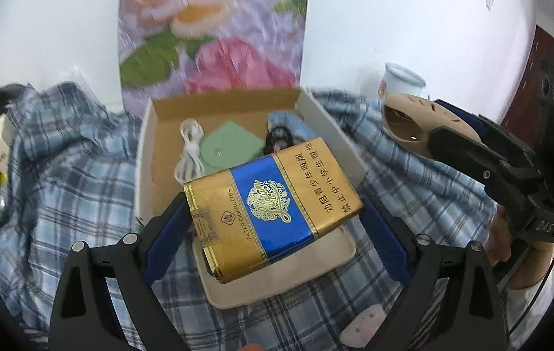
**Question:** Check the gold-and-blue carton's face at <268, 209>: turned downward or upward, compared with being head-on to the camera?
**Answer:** up

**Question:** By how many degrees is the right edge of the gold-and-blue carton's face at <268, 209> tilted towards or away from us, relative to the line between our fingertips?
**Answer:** 4 deg away

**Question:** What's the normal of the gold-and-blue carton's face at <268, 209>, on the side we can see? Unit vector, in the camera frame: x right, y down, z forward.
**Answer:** x=0.08, y=-0.38, z=-0.92

